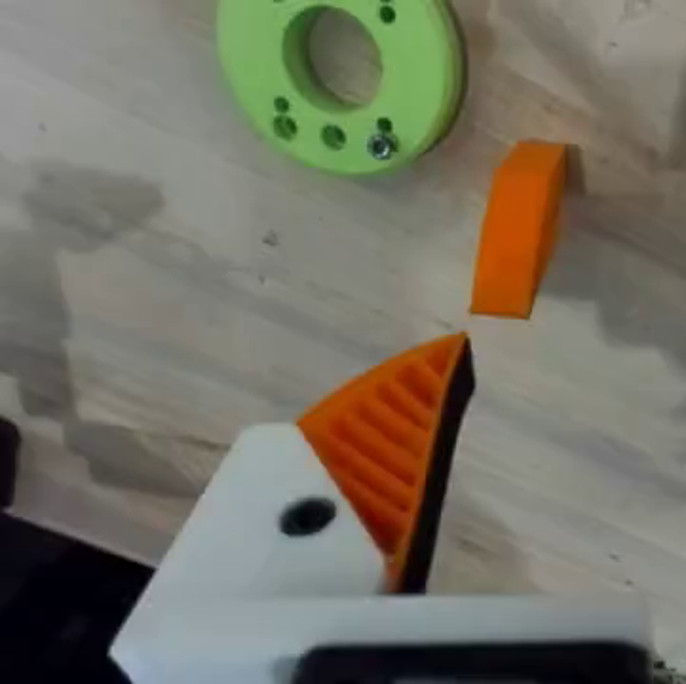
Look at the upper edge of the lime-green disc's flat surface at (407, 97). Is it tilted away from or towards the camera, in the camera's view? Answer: towards
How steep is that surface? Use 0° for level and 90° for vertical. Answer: 2°
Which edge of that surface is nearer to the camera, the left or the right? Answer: right
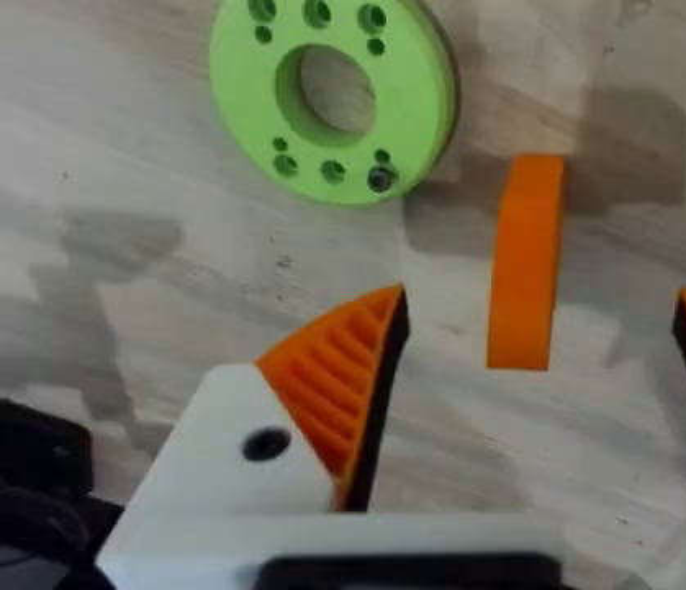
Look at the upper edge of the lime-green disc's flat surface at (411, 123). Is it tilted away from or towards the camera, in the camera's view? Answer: towards
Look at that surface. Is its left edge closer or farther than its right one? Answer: farther
